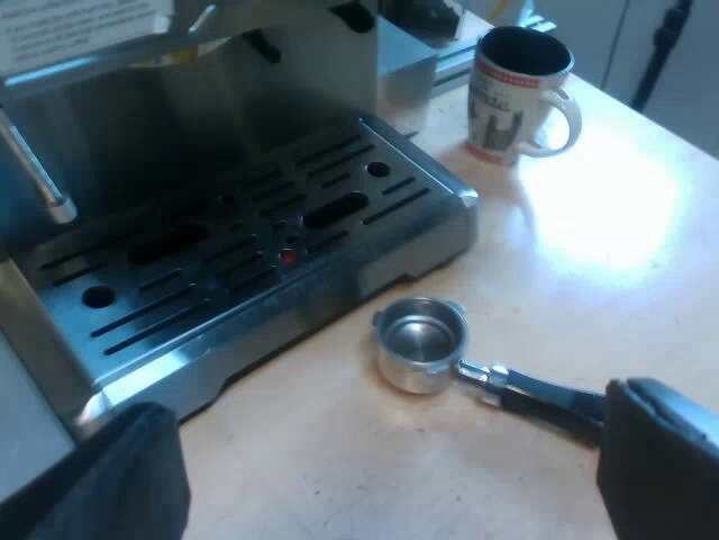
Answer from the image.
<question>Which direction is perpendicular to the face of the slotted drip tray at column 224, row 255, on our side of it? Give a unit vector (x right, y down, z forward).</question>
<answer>x=0.09, y=-0.69, z=-0.72</answer>
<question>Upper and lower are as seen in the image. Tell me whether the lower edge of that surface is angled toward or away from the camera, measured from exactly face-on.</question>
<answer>Toward.</answer>
